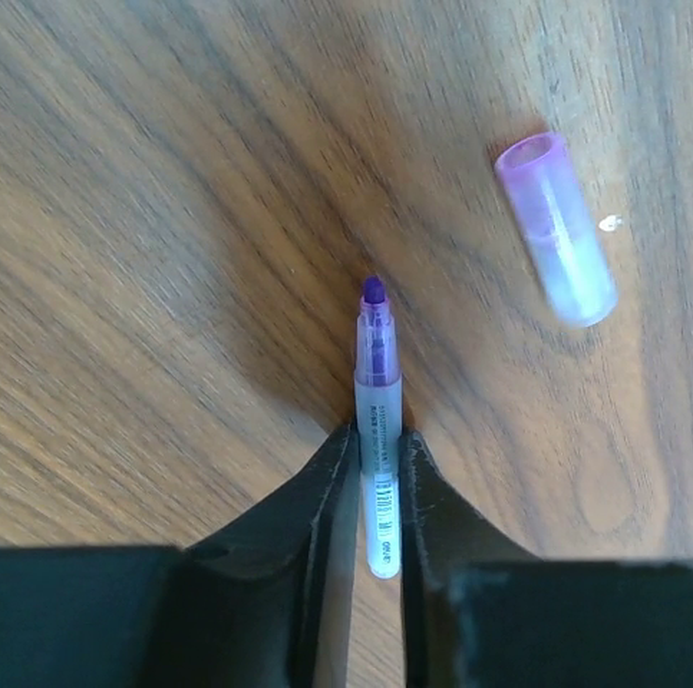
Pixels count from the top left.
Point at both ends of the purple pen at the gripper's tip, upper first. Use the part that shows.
(376, 277) and (381, 577)
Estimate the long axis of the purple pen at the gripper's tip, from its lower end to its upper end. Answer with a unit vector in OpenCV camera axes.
[-0.04, -0.83, -0.55]
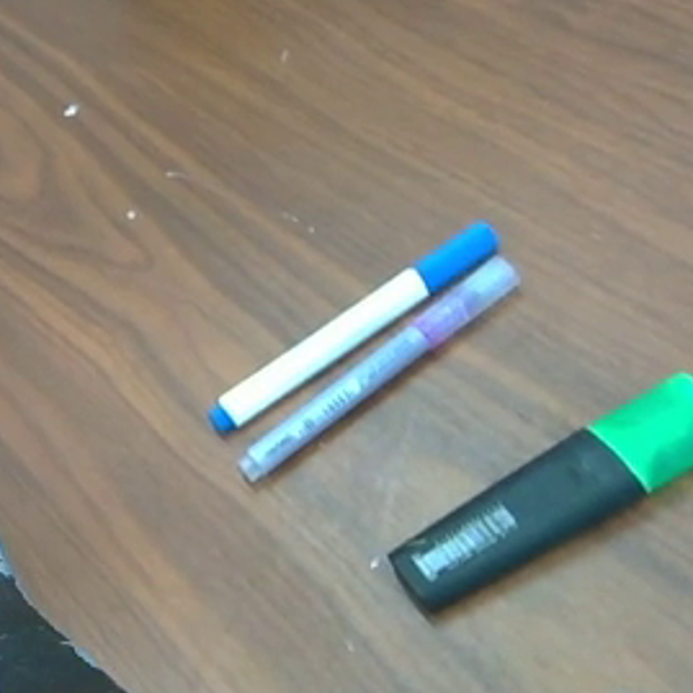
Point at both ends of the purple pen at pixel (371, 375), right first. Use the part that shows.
(513, 268) and (241, 473)
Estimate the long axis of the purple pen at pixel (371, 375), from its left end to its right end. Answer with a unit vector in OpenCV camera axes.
[0.76, -0.61, 0.21]
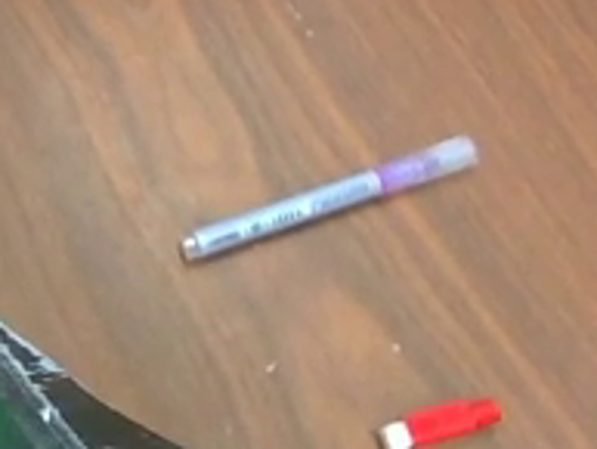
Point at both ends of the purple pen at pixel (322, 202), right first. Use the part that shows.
(475, 148) and (181, 251)
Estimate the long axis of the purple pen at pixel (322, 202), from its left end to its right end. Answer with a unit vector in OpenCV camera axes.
[0.91, -0.35, 0.24]
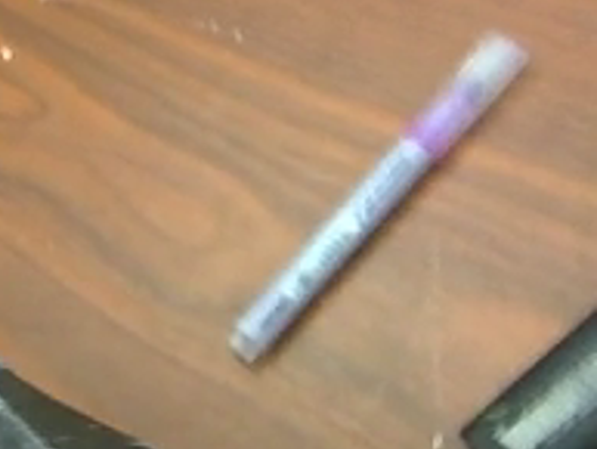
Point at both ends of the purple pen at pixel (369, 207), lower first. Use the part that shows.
(234, 354) and (516, 45)
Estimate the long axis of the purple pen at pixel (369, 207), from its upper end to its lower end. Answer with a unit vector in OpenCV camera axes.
[-0.62, 0.77, -0.17]
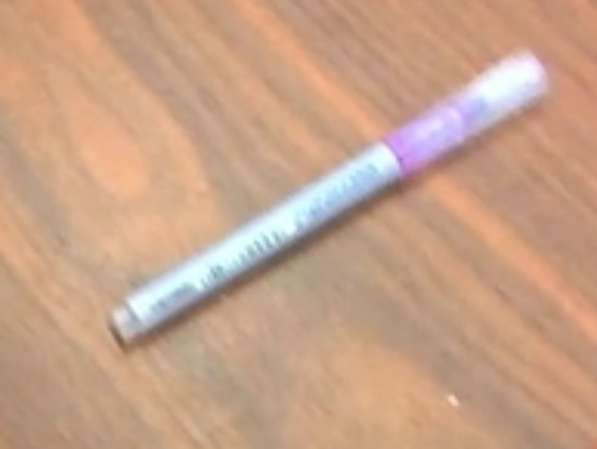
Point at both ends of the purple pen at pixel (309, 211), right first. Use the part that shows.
(542, 66) and (114, 332)
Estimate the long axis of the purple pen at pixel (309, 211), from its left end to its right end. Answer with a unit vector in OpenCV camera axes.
[0.82, -0.51, 0.24]
